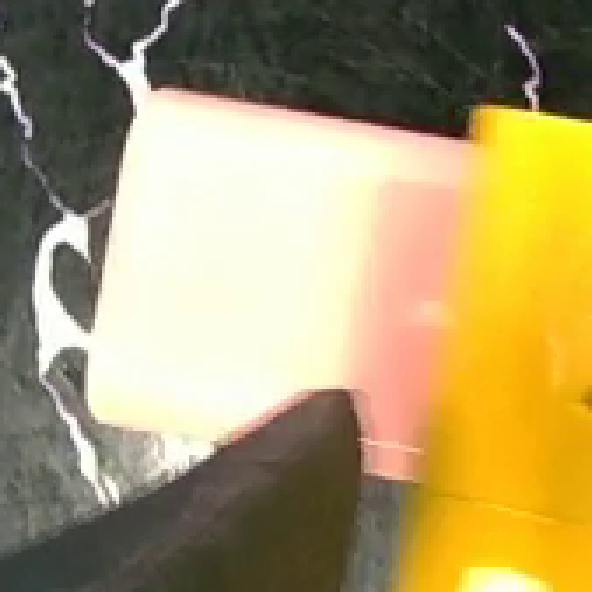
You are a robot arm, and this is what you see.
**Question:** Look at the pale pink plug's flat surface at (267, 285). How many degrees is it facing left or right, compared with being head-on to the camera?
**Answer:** Left by 15°.

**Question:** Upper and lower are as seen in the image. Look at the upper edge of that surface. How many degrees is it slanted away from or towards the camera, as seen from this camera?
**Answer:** Towards by 1°.

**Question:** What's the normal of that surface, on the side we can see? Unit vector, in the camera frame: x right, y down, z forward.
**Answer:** (-0.24, 0.02, -0.97)

